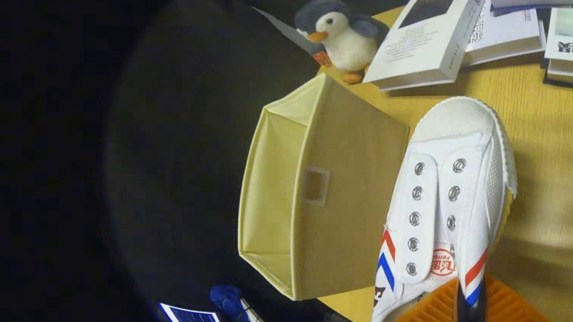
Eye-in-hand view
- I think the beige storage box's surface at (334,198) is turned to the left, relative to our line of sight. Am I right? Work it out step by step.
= Normal (right, down, forward): x=0.48, y=-0.02, z=-0.88
Result: Nope
